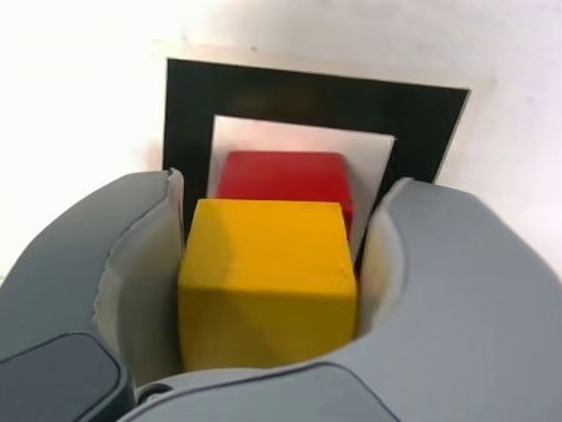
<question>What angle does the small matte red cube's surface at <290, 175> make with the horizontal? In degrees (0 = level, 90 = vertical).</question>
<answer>87°</answer>
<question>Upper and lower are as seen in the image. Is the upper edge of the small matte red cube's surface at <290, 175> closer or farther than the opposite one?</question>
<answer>farther</answer>
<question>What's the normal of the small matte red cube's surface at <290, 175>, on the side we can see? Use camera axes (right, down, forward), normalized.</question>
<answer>(0.06, -0.88, -0.48)</answer>
